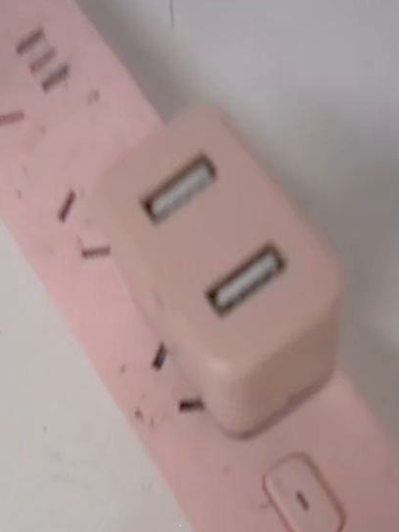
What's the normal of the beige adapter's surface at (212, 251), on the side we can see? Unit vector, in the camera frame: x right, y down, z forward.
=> [-0.09, -0.43, -0.90]
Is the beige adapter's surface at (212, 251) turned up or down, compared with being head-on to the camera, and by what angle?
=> 26° up.
